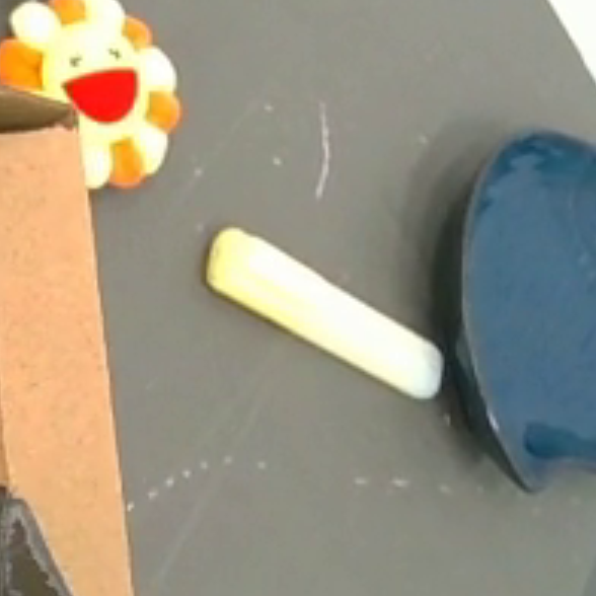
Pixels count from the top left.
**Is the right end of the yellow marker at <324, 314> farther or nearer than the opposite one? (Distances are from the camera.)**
farther

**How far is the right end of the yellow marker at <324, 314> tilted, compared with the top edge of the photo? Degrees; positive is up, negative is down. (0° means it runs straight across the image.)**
-31

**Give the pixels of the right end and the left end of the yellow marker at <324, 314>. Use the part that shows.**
<442, 384> and <210, 247>

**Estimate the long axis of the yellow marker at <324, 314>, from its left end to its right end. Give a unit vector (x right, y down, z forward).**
[0.66, 0.40, 0.64]

